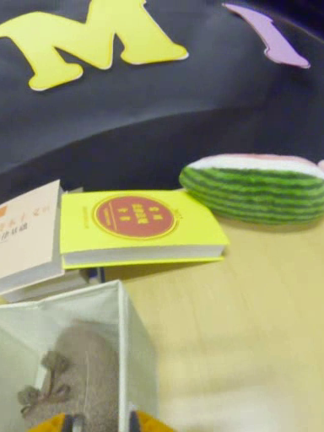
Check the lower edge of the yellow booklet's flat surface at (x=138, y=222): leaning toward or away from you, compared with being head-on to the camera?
Toward.
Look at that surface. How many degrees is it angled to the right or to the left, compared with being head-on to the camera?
Right by 8 deg.
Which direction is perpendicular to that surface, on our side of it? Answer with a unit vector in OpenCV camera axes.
[0.14, -0.83, -0.55]
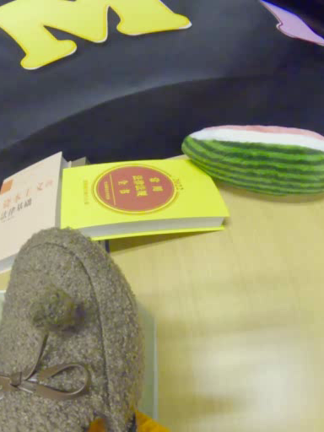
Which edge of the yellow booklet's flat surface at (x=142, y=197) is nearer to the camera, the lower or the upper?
Lower.
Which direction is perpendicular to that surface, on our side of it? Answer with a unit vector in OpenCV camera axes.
[0.08, -0.69, -0.72]
